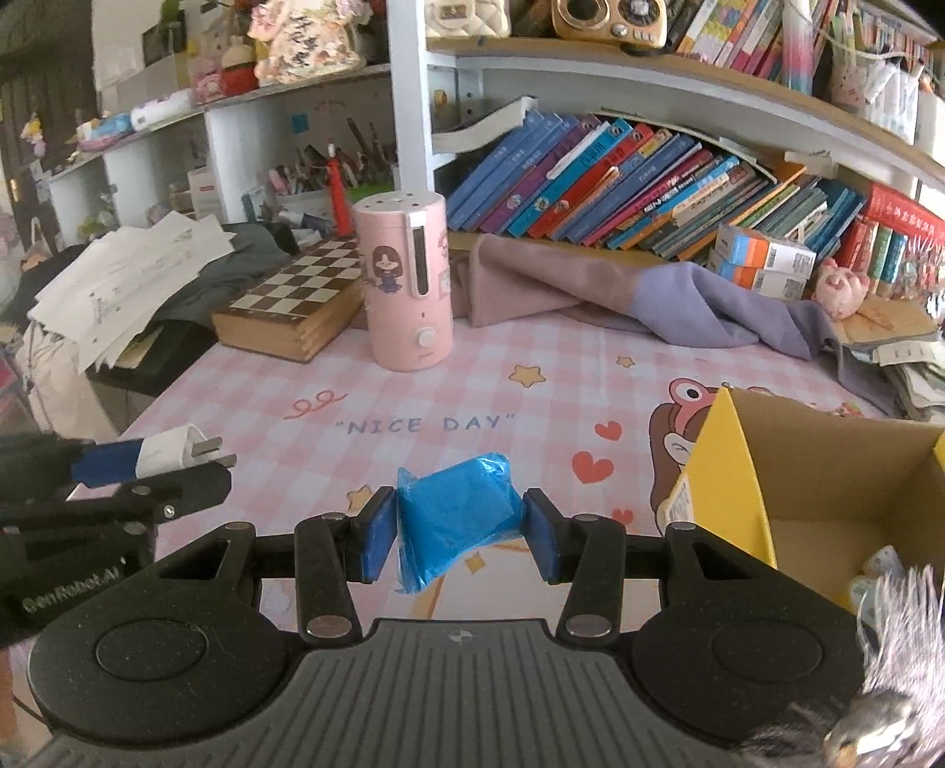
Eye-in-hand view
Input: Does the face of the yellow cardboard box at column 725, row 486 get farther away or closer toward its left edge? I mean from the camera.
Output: Farther away.
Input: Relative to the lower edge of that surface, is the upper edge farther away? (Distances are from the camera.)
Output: Yes.
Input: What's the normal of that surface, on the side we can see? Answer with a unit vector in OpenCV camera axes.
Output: [-0.98, -0.15, 0.14]
